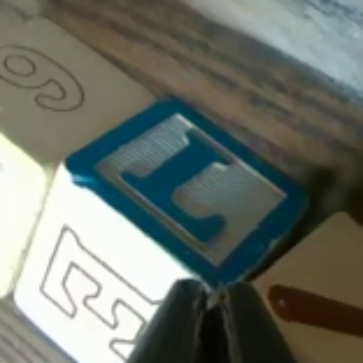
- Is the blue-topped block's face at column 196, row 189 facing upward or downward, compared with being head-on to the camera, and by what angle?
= upward by 46°
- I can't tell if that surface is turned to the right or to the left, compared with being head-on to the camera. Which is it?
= to the right
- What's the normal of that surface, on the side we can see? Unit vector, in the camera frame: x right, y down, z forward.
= x=0.33, y=-0.68, z=-0.65
